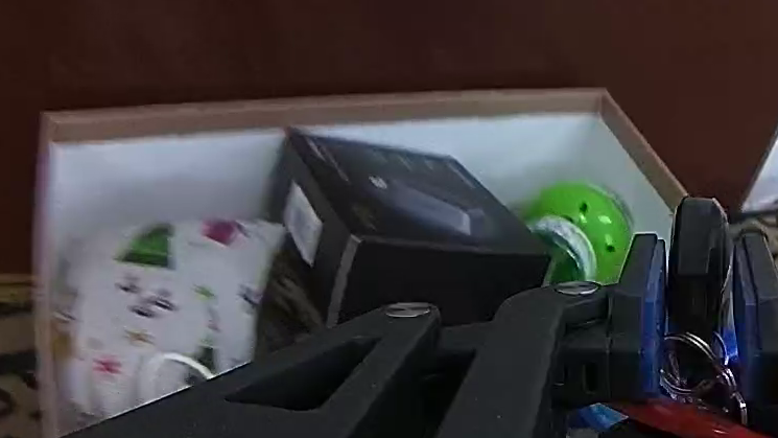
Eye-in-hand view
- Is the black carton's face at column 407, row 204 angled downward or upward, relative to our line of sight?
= Up.
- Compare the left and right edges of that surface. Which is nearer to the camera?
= Left.
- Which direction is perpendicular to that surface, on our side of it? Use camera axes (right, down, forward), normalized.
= (0.29, -0.86, -0.42)
